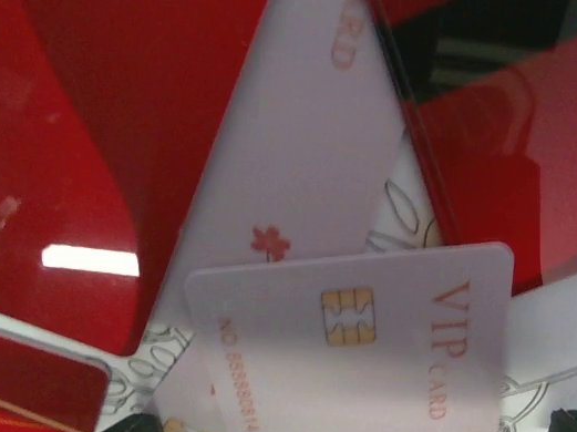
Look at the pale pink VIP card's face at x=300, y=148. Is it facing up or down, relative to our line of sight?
down

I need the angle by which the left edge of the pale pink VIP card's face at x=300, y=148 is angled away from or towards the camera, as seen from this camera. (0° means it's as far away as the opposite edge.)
away by 3 degrees

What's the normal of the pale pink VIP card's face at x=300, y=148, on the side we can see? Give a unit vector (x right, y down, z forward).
x=-0.08, y=0.36, z=-0.93

